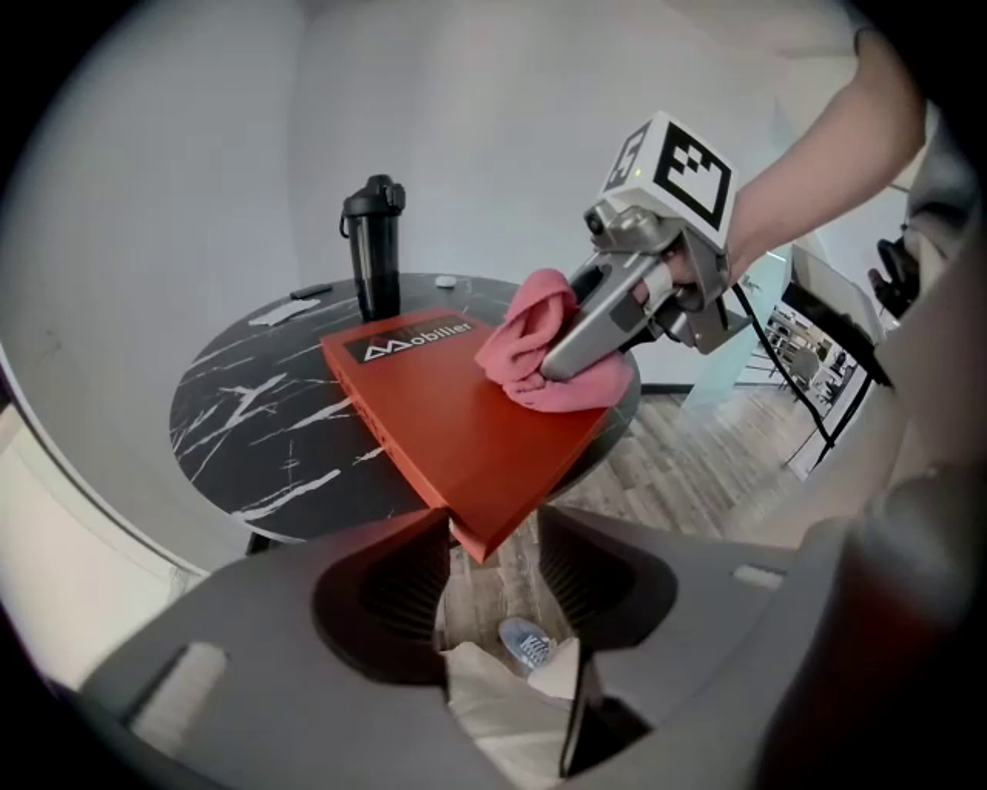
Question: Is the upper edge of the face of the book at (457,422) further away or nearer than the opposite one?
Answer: further away

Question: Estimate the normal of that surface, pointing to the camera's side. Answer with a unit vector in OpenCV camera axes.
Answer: (0.12, -0.77, -0.62)

